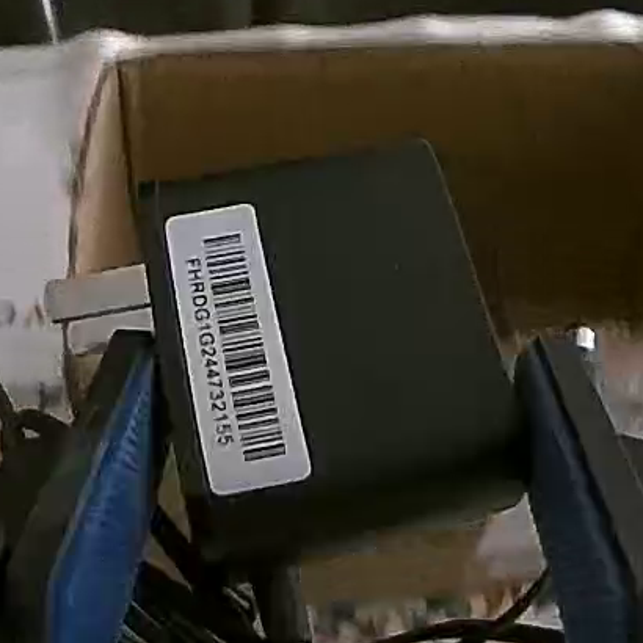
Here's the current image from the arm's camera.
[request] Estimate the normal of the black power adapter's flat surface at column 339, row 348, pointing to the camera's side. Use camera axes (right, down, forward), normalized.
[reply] x=-0.04, y=-0.42, z=-0.90
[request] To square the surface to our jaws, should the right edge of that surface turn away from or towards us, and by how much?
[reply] Turn it away from us by 2°
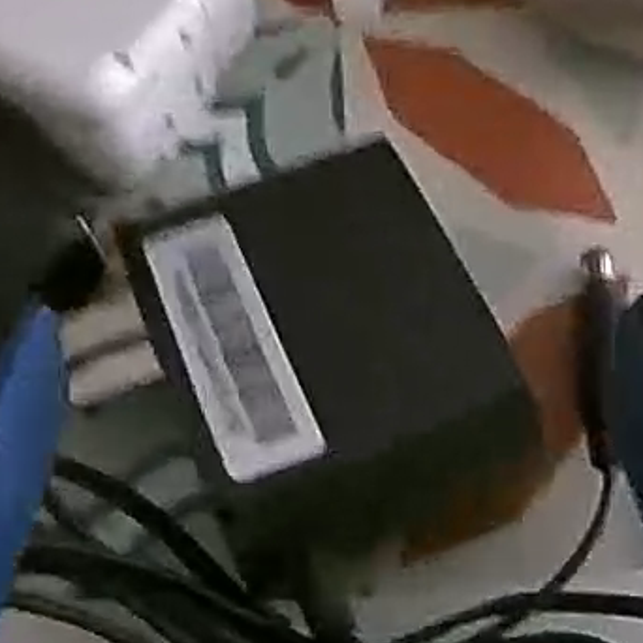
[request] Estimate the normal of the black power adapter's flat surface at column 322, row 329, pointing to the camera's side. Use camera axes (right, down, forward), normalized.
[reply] x=-0.08, y=-0.49, z=-0.87
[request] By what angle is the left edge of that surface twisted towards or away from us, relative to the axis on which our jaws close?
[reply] Away by 5°
